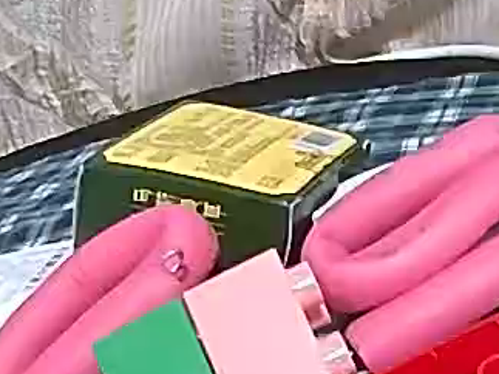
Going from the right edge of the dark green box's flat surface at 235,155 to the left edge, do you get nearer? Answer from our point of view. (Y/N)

Y

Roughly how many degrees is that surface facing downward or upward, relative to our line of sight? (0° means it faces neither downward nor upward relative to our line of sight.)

67 deg upward

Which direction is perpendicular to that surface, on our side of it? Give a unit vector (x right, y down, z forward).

[0.11, -0.90, -0.41]

